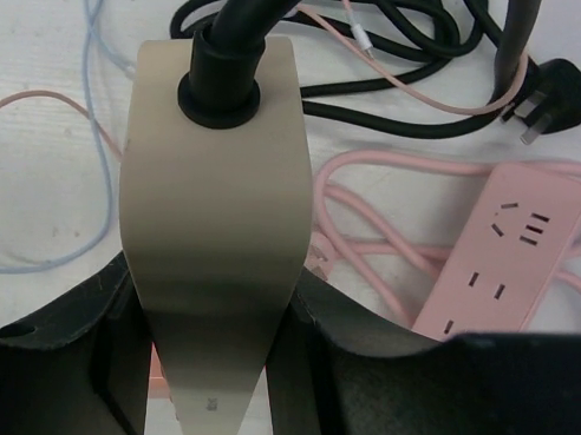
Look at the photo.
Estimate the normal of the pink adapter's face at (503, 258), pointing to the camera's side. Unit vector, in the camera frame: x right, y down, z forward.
[-0.42, -0.16, -0.89]
